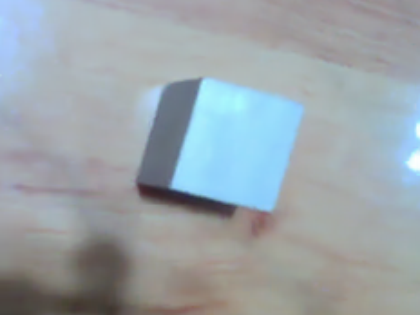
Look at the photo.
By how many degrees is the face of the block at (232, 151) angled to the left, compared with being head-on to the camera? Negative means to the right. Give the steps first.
Normal (right, down, forward): (0.38, 0.04, -0.92)
Result: -24

